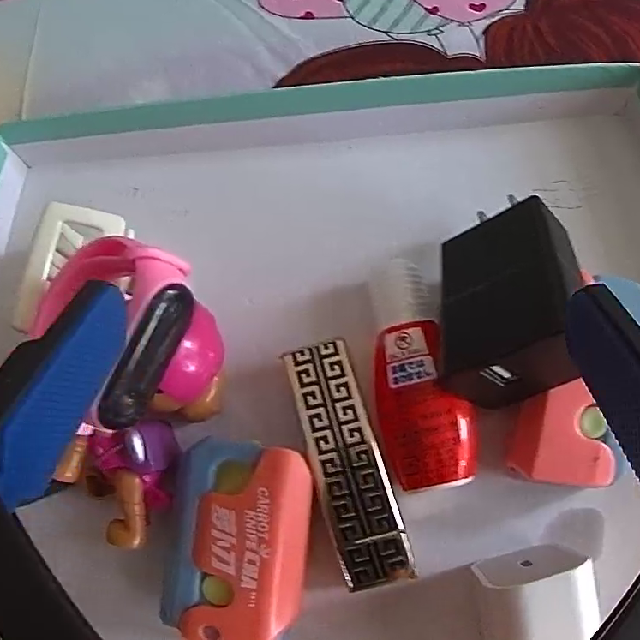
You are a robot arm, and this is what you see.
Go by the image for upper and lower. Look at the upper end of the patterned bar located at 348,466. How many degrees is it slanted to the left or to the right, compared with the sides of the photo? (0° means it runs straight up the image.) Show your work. Ends: upper 311,343; lower 388,585
Result: To the left by 18 deg
